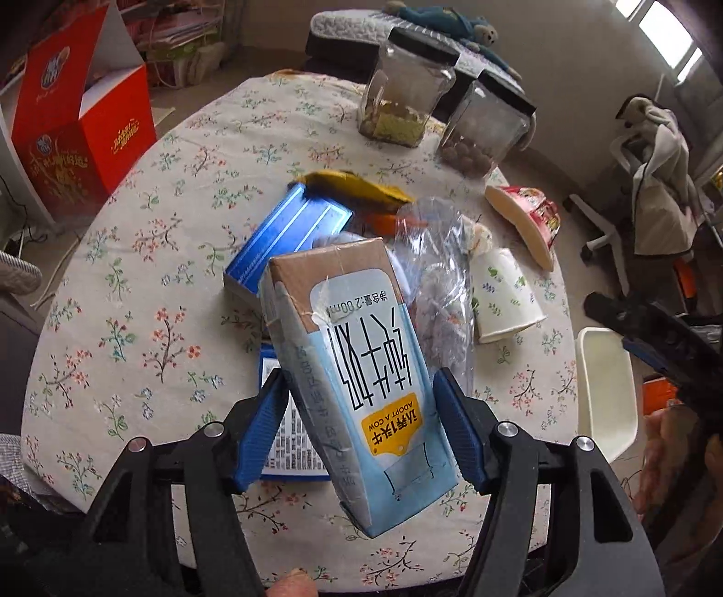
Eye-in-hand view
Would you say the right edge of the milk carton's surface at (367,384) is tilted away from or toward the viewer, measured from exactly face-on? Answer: away
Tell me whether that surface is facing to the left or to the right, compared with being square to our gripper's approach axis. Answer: right
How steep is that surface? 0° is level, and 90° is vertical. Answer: 15°
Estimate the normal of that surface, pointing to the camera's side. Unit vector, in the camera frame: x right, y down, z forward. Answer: (0.44, -0.19, -0.88)
